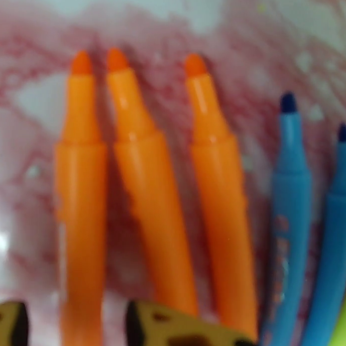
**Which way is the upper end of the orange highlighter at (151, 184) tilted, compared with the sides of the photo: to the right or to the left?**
Left.

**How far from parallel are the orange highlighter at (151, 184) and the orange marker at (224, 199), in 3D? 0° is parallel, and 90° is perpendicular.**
4°.

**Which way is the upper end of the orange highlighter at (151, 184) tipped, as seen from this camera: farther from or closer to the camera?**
Closer.

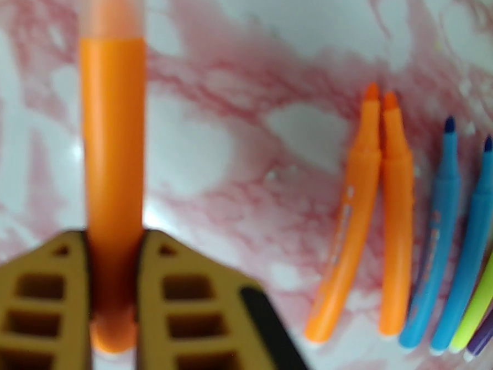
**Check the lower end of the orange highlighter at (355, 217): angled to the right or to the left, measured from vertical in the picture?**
Left.

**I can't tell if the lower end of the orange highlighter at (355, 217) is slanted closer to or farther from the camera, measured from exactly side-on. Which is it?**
Farther.

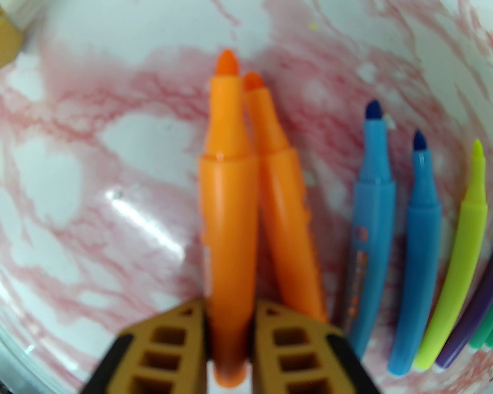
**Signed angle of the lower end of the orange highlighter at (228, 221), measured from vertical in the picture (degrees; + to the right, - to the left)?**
1

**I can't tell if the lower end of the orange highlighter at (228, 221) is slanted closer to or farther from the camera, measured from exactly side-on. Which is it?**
Farther.

